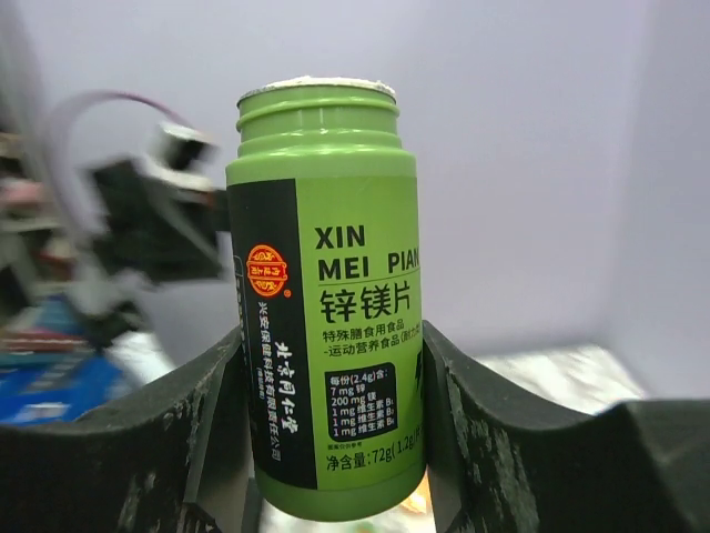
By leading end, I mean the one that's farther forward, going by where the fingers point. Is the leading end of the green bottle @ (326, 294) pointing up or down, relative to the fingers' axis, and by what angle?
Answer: up by 47 degrees
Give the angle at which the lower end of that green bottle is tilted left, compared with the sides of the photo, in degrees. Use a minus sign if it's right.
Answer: -6
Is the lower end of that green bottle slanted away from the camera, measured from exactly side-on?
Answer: yes
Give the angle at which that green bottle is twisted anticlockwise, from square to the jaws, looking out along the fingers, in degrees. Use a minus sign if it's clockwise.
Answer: 7
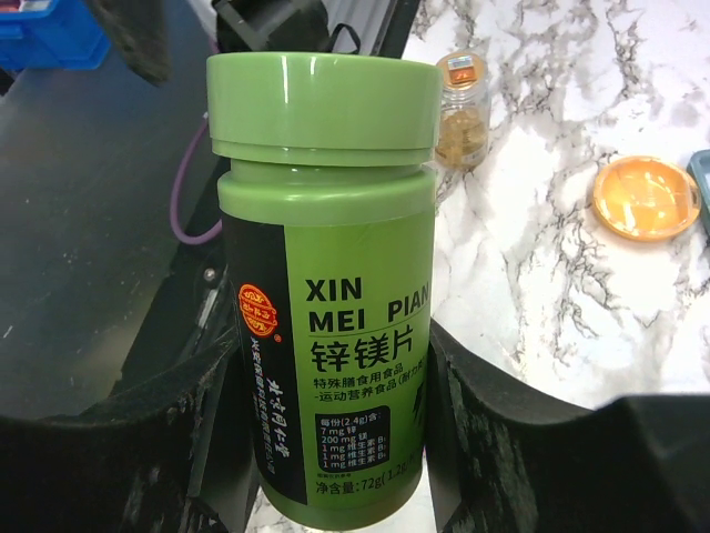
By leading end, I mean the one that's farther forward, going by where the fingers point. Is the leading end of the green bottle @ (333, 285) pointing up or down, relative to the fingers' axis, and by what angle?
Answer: up by 61 degrees
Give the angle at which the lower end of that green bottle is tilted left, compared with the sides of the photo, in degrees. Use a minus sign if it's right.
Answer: -4
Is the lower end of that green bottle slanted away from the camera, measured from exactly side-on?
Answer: yes
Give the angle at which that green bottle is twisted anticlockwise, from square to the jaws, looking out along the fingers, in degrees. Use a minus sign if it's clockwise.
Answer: 2
